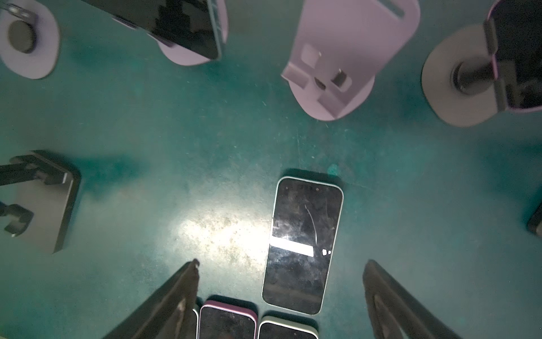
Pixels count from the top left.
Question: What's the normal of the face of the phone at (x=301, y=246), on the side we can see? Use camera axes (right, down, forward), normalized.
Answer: x=-0.15, y=0.16, z=-0.97

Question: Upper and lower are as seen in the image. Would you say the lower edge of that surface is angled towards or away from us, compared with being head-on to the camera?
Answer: away from us

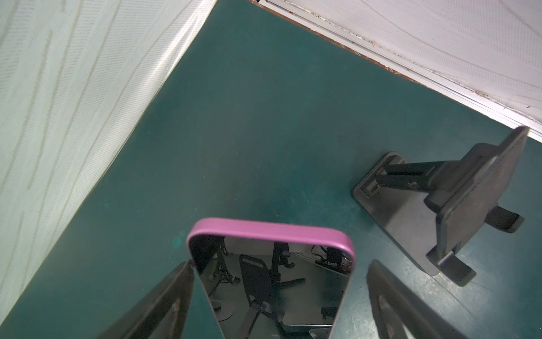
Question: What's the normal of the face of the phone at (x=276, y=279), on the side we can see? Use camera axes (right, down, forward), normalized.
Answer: x=-0.14, y=0.54, z=-0.83

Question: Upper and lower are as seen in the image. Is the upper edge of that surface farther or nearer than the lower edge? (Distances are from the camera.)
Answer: nearer

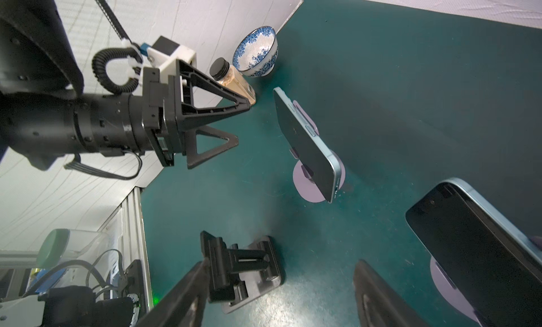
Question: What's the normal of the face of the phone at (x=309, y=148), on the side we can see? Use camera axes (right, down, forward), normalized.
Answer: x=-0.91, y=0.40, z=-0.11

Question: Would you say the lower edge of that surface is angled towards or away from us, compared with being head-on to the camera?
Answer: away from us

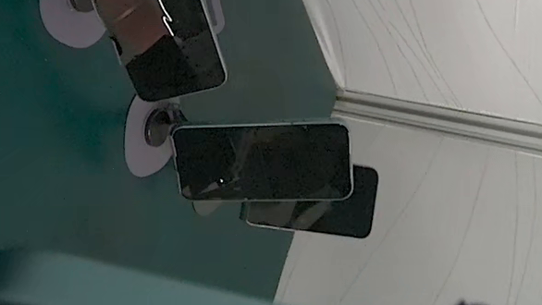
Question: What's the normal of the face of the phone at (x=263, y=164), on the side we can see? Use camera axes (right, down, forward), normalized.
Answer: x=-0.05, y=0.57, z=-0.82

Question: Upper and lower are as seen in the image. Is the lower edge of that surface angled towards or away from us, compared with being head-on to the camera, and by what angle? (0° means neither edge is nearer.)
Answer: 36° away from us

